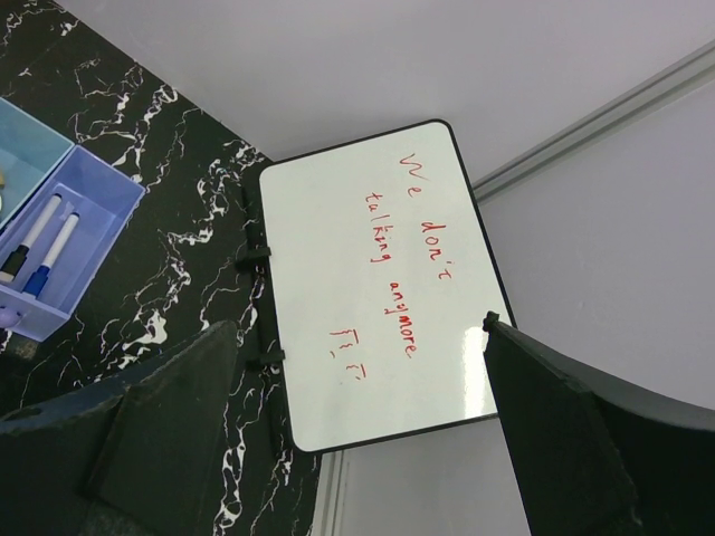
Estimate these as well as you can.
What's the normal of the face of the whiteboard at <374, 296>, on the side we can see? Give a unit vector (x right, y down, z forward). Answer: x=-0.18, y=-0.33, z=-0.93
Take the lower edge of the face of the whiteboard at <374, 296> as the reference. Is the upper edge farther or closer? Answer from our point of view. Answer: Farther
